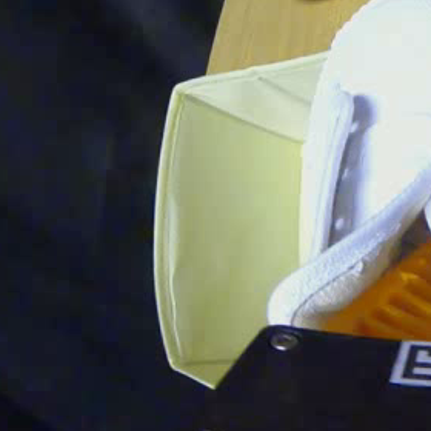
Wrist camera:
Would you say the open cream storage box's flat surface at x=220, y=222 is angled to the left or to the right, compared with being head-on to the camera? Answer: Right
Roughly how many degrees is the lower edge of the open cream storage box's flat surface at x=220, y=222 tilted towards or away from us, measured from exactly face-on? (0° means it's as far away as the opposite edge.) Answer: Away by 2 degrees
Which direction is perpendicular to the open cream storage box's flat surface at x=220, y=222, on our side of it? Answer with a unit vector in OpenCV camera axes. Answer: (0.61, 0.02, -0.79)
